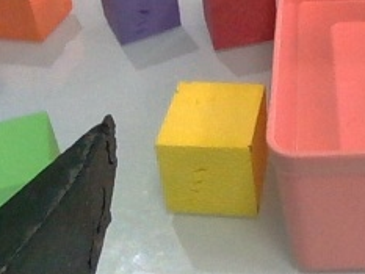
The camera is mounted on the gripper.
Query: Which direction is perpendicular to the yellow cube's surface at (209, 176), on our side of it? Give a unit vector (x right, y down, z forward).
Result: [-0.23, 0.70, -0.68]
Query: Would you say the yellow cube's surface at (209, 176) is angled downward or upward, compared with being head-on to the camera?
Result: down
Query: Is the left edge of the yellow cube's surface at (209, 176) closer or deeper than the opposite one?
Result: deeper
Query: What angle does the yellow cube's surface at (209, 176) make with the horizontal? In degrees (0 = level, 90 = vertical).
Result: 89°
